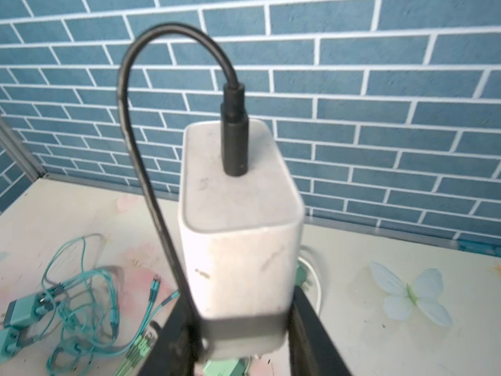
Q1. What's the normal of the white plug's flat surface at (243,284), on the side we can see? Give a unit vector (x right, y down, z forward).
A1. x=0.15, y=0.59, z=-0.79

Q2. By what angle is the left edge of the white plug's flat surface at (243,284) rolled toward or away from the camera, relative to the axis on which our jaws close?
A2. Toward the camera by 6 deg

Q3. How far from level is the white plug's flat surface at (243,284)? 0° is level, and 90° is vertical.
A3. 79 deg

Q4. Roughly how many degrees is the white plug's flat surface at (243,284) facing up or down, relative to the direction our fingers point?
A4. Down by 2 deg

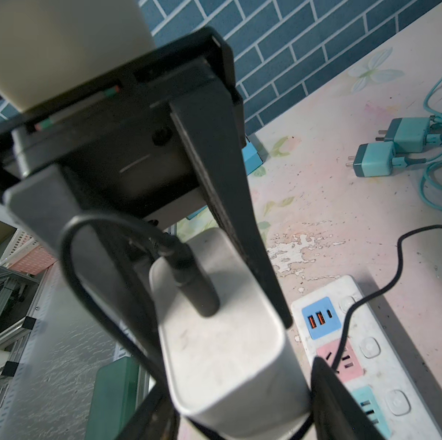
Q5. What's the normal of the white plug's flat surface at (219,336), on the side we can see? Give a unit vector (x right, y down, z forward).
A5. x=-0.37, y=-0.68, z=-0.63

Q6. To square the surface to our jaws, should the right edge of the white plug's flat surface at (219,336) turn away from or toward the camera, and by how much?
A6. Turn it away from the camera by 19 deg

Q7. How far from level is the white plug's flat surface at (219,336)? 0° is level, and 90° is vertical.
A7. 14 deg

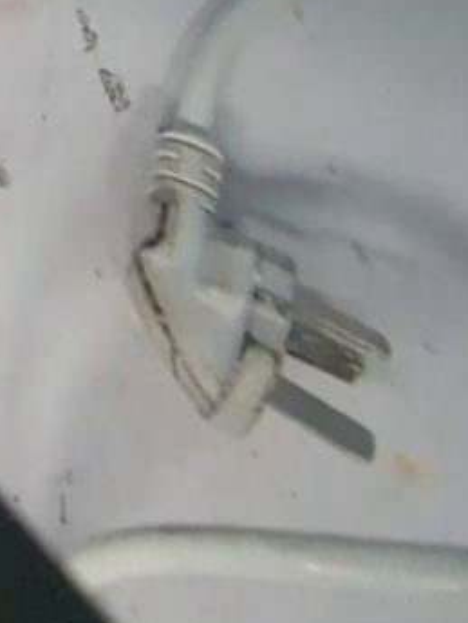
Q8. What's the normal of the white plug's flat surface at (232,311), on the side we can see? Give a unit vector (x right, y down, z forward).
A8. x=0.38, y=-0.08, z=-0.92

